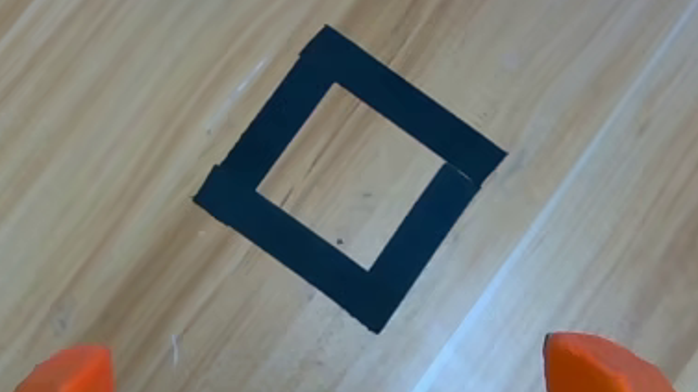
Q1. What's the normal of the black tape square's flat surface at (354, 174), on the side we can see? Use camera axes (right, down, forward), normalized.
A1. [0.07, -0.24, -0.97]

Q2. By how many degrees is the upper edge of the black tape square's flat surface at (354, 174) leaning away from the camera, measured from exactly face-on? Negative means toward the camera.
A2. 16

